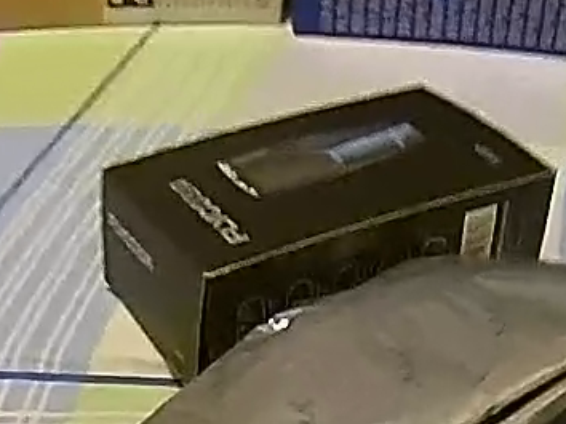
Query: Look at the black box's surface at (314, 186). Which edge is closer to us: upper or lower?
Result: lower
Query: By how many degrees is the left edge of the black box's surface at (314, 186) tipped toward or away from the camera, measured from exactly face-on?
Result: 3° toward
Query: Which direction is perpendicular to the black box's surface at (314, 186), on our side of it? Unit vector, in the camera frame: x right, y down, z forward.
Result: x=0.00, y=-0.86, z=-0.51
